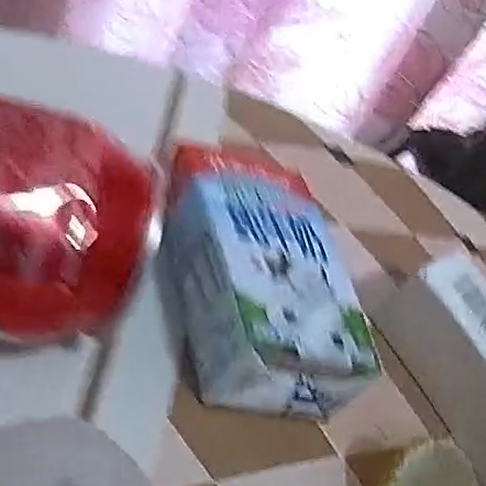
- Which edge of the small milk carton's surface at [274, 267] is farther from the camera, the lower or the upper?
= the upper edge
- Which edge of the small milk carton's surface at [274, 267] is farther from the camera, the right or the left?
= the right edge
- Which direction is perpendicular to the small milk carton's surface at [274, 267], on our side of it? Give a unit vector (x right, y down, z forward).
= (0.43, -0.67, -0.60)
